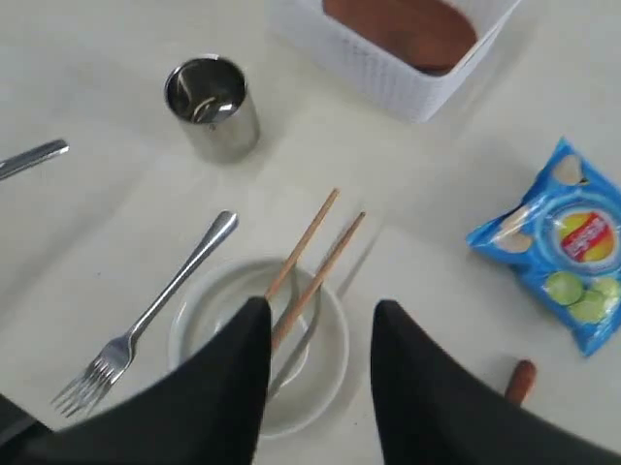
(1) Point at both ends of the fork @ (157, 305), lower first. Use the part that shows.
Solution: (67, 417) and (233, 212)
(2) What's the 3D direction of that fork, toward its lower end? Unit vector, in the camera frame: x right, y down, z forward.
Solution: [-0.59, 0.78, -0.20]
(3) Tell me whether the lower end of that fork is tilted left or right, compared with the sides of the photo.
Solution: left
